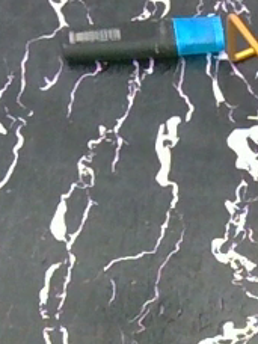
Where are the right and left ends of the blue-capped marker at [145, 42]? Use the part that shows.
[224, 36] and [61, 48]
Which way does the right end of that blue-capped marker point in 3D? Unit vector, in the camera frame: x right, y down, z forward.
(0.98, -0.13, -0.17)
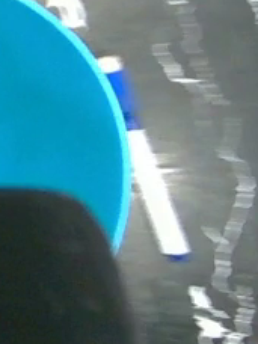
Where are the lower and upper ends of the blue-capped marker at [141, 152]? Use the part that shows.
[176, 260] and [110, 53]
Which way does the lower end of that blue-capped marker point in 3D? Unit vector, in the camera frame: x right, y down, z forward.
(0.22, 0.93, 0.30)
